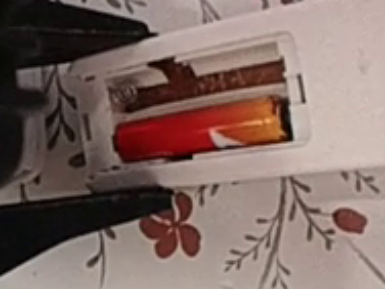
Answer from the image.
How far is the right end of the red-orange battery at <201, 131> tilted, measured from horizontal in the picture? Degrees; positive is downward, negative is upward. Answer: -10
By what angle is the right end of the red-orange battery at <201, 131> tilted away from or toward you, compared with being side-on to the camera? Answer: Toward by 26 degrees
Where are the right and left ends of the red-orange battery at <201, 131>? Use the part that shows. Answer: <288, 116> and <115, 146>
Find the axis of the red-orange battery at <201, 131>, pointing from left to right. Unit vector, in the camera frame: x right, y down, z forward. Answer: (0.88, -0.16, -0.44)
